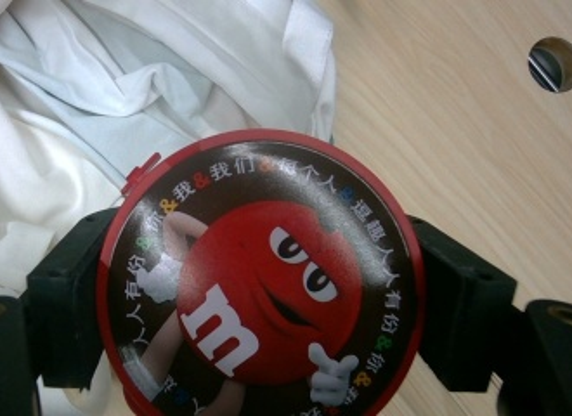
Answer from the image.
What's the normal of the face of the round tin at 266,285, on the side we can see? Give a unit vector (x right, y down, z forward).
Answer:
x=0.19, y=0.06, z=-0.98
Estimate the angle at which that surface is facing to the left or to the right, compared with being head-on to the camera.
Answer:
8° to the right
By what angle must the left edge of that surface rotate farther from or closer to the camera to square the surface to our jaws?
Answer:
0°
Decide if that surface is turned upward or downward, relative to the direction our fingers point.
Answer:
Upward
